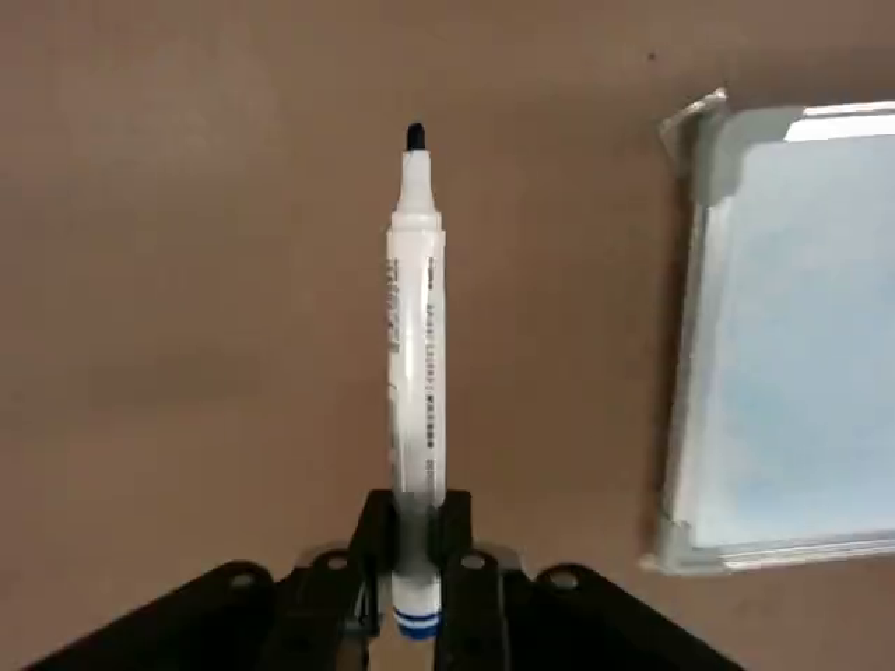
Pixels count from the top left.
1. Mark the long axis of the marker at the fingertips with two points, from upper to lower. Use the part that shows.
417,123 and 414,639
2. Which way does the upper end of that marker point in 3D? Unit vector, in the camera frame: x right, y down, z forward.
x=0.02, y=-0.99, z=-0.15
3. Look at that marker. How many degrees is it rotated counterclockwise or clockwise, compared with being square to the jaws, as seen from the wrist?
1° clockwise
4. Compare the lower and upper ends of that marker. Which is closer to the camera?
upper
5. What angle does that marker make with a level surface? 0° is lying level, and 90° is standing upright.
11°
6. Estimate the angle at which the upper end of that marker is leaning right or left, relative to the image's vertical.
0°
